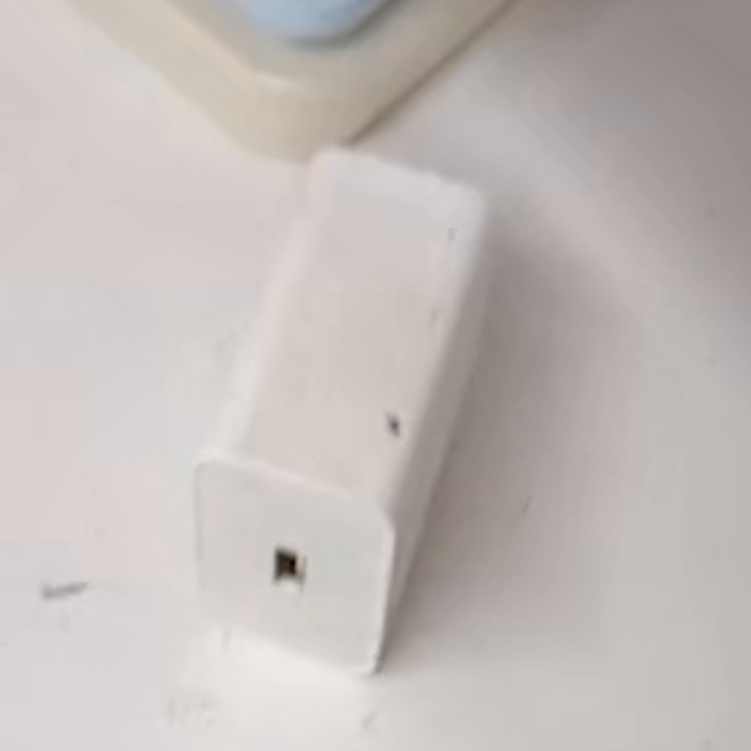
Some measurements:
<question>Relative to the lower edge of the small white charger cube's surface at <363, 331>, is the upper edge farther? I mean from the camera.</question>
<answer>yes</answer>
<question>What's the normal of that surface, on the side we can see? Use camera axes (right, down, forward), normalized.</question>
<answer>(0.06, -0.55, -0.83)</answer>
